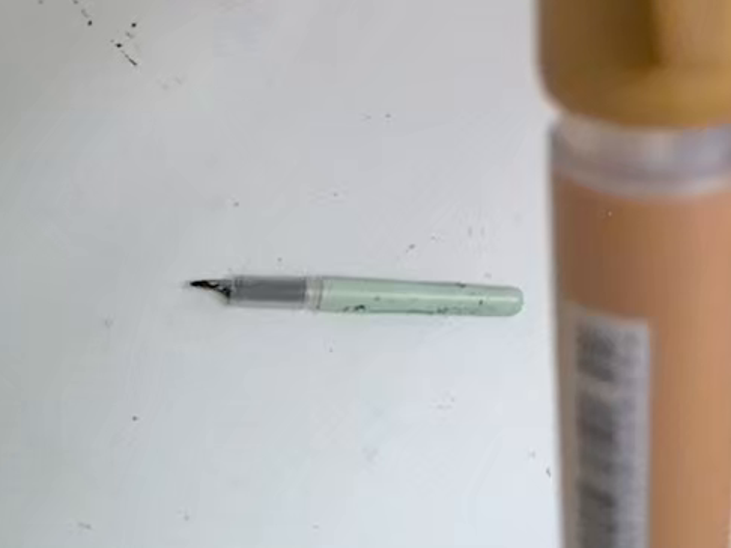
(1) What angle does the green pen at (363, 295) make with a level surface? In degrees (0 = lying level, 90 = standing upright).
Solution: 0°
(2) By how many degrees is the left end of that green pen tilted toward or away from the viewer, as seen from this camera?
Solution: Toward the viewer by 7°
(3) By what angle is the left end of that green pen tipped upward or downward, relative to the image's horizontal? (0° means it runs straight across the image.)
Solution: Upward by 3°
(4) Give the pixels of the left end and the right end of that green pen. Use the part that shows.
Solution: (190, 288) and (522, 302)
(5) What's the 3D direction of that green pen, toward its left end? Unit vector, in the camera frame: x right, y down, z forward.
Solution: [-0.99, -0.07, -0.12]
